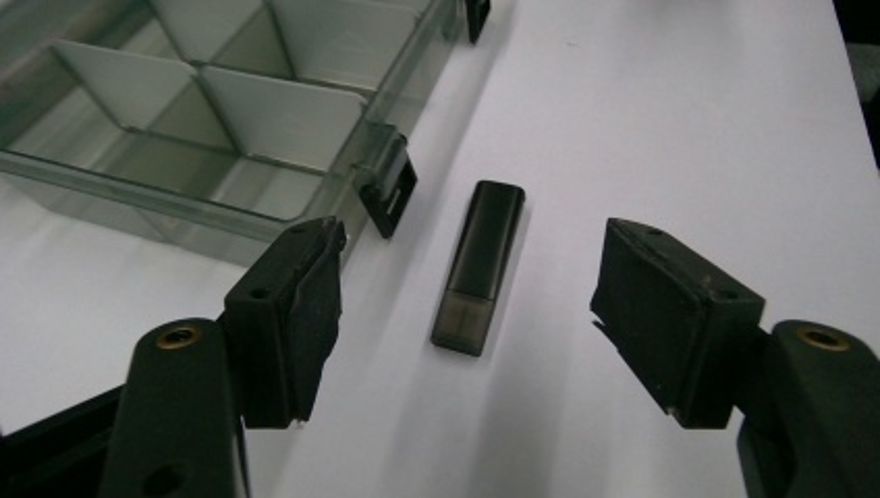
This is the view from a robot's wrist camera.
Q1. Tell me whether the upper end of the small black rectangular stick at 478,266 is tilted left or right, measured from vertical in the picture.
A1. right

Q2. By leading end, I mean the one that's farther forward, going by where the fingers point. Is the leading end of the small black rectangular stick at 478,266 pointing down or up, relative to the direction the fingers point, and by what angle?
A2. up by 42°

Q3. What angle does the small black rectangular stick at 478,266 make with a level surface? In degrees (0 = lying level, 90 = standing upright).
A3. 2°

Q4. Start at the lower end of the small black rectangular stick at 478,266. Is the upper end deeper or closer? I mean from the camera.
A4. deeper

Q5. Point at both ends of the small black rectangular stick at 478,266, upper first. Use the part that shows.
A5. 501,182 and 454,350

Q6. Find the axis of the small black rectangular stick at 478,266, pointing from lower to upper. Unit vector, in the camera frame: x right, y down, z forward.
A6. (0.28, -0.83, 0.49)

